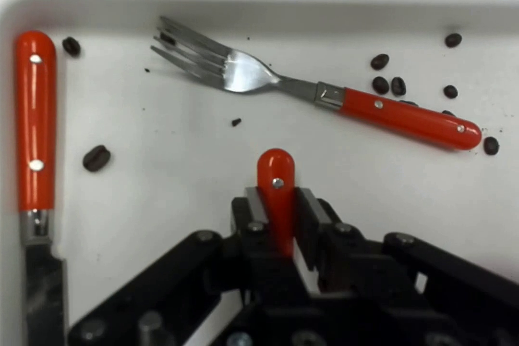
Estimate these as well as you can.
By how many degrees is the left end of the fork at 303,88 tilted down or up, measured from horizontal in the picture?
up by 17 degrees
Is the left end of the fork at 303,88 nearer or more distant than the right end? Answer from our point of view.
nearer
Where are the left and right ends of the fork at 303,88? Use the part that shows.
151,42 and 479,141
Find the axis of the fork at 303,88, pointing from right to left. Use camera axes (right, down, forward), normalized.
(-0.94, -0.27, -0.20)
